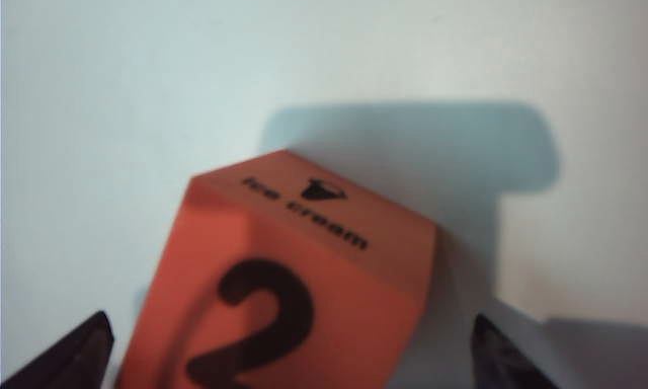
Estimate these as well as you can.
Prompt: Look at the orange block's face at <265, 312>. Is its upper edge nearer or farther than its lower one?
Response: nearer

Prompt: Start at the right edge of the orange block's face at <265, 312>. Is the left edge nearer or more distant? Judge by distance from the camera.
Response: more distant

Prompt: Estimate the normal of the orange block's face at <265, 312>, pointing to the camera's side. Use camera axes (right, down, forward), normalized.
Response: x=-0.25, y=0.15, z=-0.96

